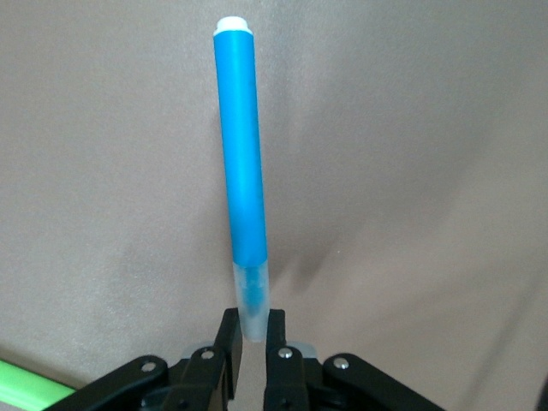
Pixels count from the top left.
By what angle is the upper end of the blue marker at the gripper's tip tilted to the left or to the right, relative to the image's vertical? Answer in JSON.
{"direction": "left", "degrees": 4}
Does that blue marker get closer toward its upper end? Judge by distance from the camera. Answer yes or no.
yes
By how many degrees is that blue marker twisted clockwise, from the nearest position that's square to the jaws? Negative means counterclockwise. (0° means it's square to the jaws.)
-2
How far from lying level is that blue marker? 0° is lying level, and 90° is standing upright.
8 degrees
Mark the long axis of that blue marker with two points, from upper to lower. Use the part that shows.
x=231, y=16 and x=256, y=341
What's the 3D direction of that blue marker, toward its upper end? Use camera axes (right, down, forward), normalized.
(-0.05, -0.97, -0.26)
